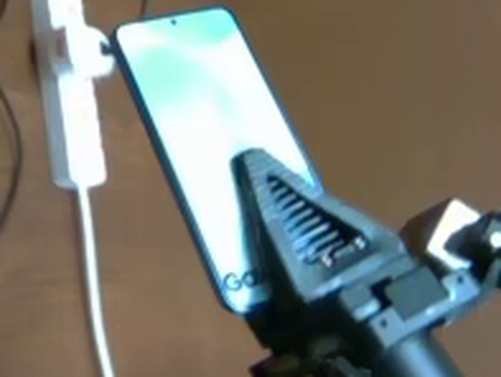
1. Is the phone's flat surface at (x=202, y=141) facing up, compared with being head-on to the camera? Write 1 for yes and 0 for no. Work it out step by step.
Normal (right, down, forward): x=0.48, y=-0.35, z=-0.80
Result: 1
